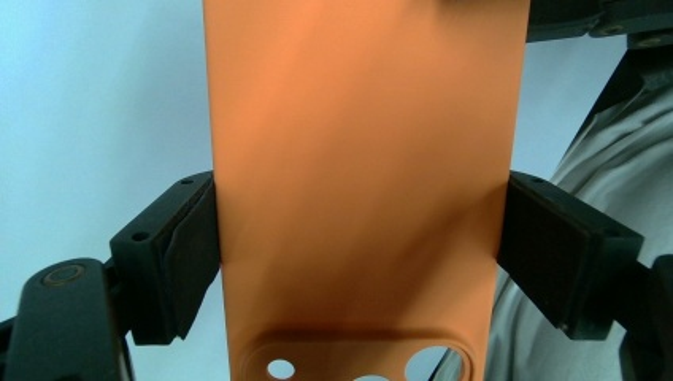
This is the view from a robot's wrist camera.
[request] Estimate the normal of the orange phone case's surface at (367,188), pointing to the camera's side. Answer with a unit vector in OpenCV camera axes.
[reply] (0.02, 0.23, -0.97)
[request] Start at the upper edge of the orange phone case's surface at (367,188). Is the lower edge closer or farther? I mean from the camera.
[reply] farther
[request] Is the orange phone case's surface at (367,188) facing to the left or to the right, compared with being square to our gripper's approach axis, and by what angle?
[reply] to the right by 1°
